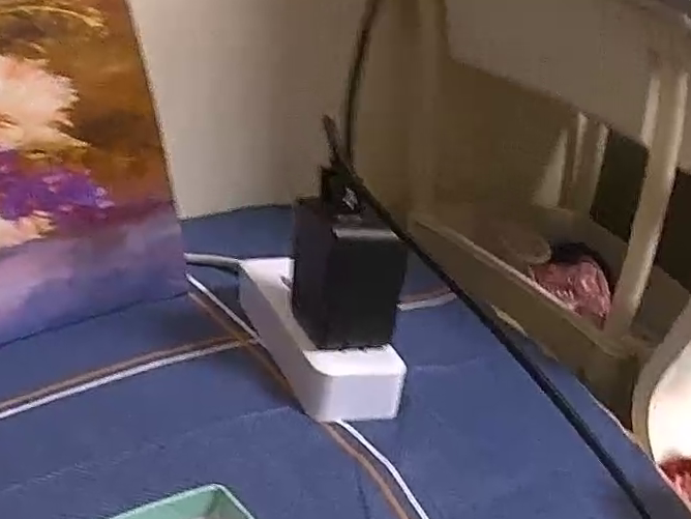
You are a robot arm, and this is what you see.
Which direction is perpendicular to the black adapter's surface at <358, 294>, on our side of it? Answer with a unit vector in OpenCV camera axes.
(0.34, 0.47, -0.81)
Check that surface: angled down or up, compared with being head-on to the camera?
down
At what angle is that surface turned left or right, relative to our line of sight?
24° right
